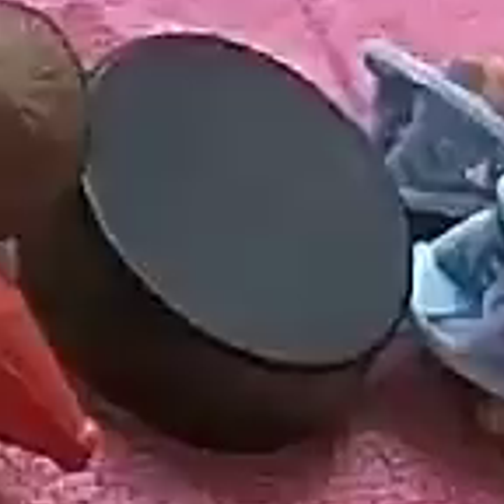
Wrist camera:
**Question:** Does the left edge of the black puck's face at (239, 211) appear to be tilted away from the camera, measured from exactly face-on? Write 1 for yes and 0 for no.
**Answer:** 0

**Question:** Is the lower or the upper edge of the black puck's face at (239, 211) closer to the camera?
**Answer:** Lower.

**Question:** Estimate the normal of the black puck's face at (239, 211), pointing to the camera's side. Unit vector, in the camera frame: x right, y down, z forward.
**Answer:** [0.46, -0.59, -0.66]

